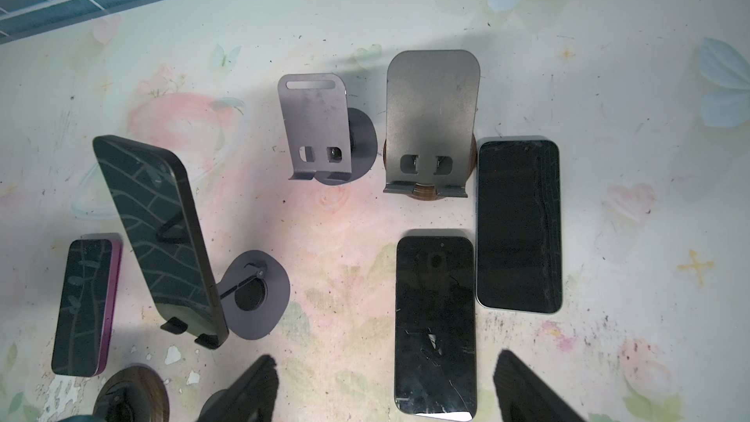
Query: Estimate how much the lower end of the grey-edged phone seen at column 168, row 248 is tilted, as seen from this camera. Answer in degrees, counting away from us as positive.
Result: 29
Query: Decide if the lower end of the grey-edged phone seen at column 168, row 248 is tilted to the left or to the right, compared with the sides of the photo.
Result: Right.
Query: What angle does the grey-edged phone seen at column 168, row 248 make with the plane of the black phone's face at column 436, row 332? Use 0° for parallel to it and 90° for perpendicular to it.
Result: 34 deg.
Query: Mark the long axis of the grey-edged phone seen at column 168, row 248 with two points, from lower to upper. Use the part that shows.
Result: column 207, row 352 and column 125, row 133
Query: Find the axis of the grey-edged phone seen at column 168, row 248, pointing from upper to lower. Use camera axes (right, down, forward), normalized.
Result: (-0.01, 0.90, 0.44)
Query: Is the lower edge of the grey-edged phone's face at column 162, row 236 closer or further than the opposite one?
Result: Further.
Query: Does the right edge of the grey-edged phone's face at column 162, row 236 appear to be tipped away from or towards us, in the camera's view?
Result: Towards.
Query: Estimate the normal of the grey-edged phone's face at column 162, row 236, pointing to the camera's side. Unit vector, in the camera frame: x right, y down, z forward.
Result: (-0.36, 0.40, -0.84)
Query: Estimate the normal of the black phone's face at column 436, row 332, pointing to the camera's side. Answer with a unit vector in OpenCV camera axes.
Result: (-0.22, -0.16, -0.96)
